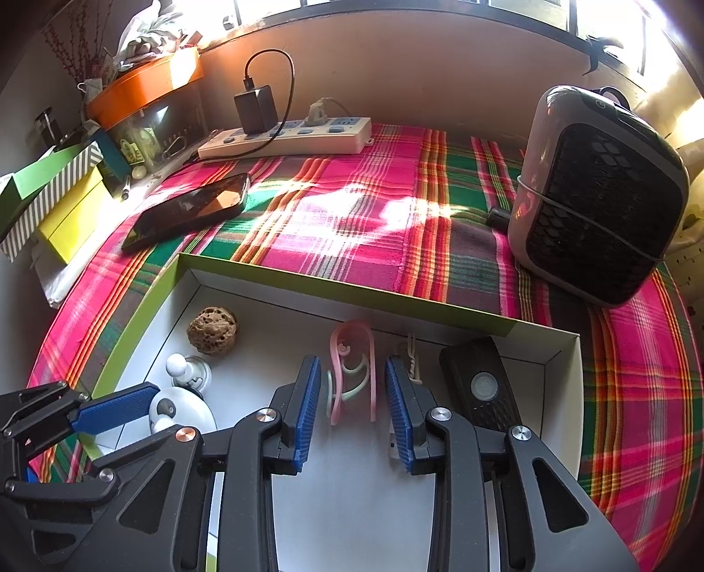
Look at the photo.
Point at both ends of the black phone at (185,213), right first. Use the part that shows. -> (253,190) and (119,243)
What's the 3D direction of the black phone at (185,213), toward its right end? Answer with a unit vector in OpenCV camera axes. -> [0.97, -0.23, 0.07]
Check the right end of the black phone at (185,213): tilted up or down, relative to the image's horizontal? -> Up.
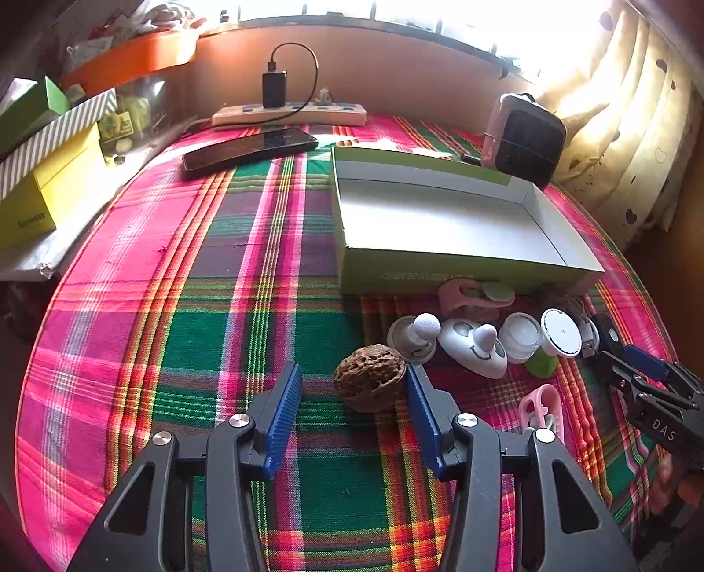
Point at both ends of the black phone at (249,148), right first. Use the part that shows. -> (317,137) and (183,167)
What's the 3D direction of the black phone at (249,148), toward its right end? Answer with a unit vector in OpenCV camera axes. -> [0.84, -0.33, 0.42]
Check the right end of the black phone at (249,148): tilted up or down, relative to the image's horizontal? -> Up.
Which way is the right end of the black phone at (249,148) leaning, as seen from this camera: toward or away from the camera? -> Away from the camera.
